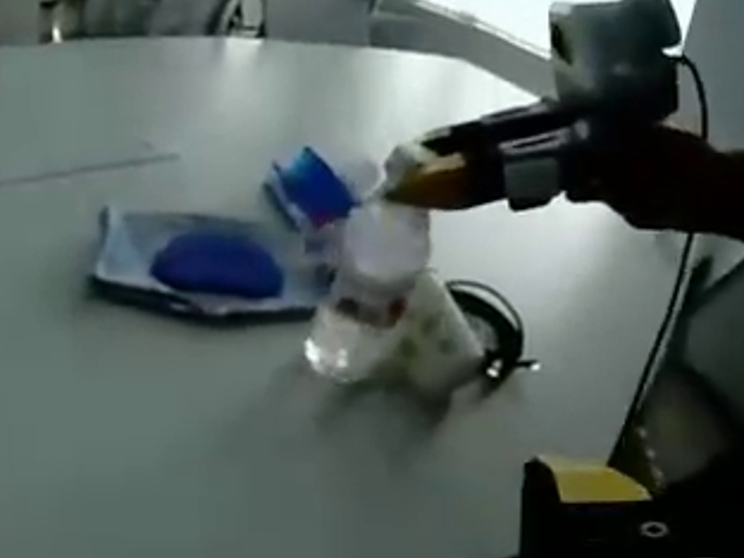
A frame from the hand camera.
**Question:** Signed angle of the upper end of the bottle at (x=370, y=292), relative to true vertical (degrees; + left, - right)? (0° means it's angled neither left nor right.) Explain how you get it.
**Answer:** Ends: upper (x=402, y=202); lower (x=335, y=381)
Axis, lower to upper (right, down, forward): [0.30, -0.81, -0.51]
Up: [0.27, -0.75, -0.60]
Result: 0

